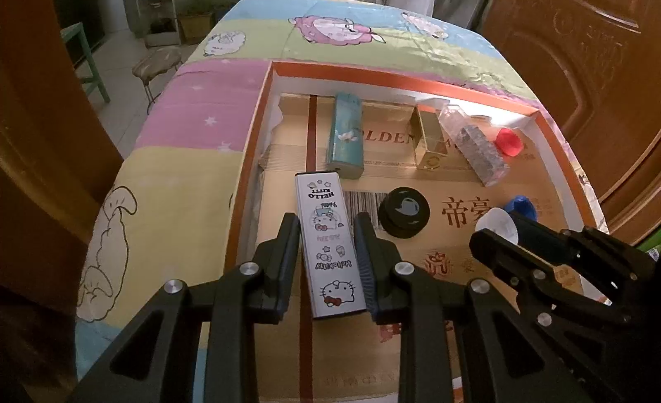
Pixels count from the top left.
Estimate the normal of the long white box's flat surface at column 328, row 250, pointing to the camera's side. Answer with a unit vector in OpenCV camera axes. (0.09, -0.44, -0.89)
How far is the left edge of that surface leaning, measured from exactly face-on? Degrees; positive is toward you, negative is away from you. 5
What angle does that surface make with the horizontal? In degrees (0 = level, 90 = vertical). 4°
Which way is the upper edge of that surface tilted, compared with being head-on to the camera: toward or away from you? Away
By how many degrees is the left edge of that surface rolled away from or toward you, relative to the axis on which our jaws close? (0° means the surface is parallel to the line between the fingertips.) Toward by 4°
